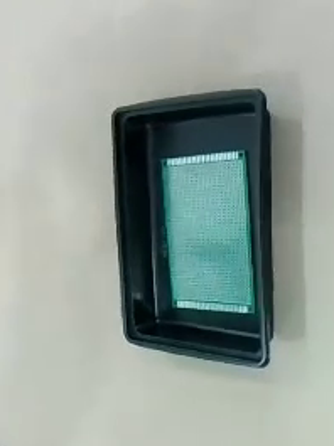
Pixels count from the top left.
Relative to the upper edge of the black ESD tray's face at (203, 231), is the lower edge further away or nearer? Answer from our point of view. Further away
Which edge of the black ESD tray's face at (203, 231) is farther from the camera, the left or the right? Left
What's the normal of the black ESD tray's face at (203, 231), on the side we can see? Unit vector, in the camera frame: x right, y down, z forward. [-0.67, 0.10, -0.74]
